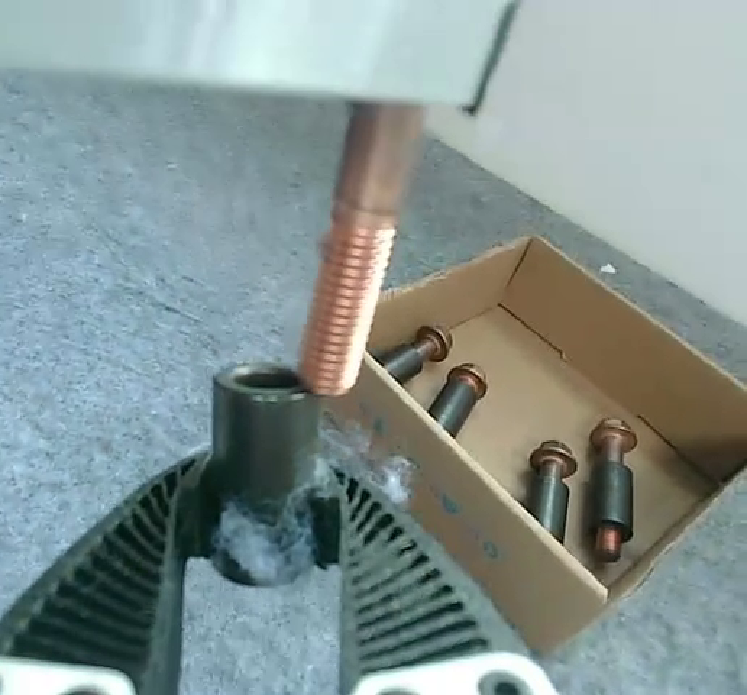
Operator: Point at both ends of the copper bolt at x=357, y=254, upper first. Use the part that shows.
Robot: x=392, y=101 and x=325, y=395
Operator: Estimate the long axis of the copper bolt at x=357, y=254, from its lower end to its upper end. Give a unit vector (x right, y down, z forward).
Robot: [0.23, -0.90, -0.37]
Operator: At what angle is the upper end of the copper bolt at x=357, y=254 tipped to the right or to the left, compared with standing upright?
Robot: To the left by 3°
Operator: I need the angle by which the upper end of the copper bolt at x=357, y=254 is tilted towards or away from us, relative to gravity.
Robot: Away from us by 21°
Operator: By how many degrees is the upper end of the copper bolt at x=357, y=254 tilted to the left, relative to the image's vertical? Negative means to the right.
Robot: -13
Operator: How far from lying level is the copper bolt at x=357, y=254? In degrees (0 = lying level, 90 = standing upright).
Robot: 69°
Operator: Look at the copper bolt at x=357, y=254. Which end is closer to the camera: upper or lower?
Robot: The upper end
